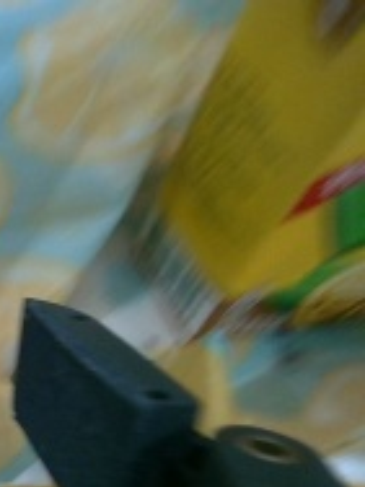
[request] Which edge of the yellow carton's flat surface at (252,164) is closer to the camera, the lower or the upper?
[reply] Upper.
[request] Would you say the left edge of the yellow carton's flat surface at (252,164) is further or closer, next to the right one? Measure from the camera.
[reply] Further.
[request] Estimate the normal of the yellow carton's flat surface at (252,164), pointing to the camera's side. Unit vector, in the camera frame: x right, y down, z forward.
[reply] (-0.80, 0.18, -0.58)
